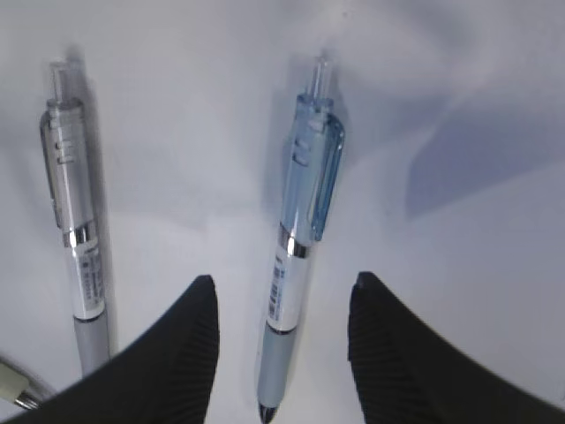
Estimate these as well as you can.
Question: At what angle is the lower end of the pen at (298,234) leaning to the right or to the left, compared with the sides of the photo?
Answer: to the left by 10 degrees

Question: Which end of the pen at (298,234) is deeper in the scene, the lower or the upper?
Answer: the lower end

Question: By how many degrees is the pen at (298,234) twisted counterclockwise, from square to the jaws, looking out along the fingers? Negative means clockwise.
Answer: -8

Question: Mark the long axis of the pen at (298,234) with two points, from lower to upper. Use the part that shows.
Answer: (265,423) and (329,58)

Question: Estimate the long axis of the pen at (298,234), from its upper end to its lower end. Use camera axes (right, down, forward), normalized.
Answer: x=-0.14, y=0.89, z=0.43

